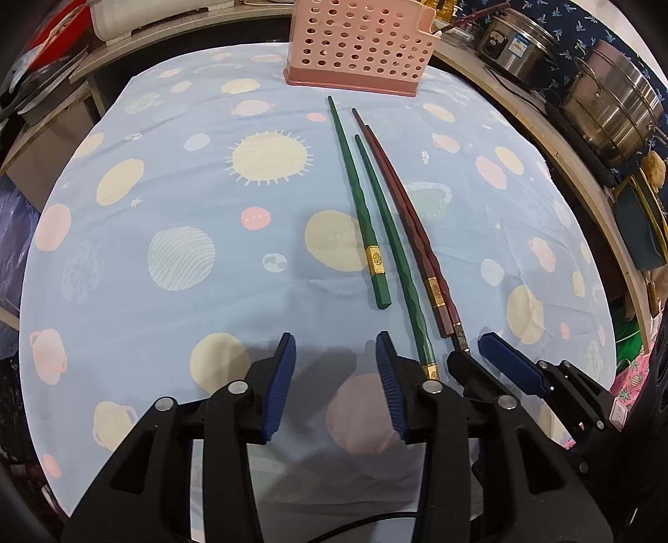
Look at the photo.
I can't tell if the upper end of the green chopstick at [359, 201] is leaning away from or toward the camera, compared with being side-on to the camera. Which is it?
Away.

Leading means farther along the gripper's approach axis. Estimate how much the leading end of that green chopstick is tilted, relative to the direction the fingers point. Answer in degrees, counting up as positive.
50

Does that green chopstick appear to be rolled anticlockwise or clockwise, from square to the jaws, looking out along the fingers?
Anticlockwise.

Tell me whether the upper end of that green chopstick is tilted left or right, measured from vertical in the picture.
Left.

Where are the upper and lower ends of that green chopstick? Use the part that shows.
[328, 96] and [385, 308]

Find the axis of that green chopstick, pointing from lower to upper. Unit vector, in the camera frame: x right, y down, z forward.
x=-0.15, y=-0.90, z=0.41

